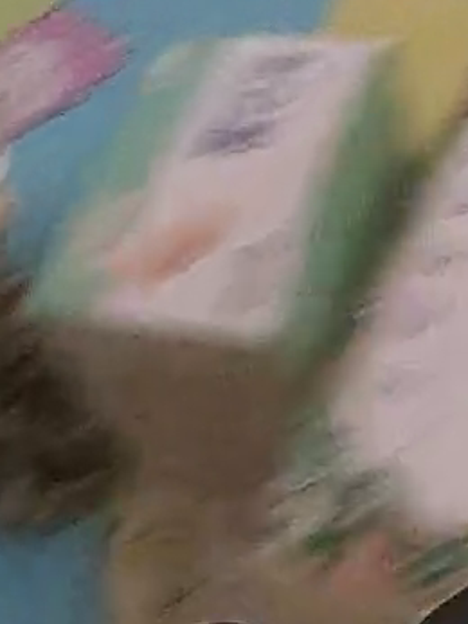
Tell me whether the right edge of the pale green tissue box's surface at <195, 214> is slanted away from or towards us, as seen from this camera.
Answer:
towards us
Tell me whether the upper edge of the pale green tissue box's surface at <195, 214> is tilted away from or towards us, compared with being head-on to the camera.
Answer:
away from us
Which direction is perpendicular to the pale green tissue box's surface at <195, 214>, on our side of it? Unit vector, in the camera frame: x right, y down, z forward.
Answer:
(-0.37, -0.58, -0.73)
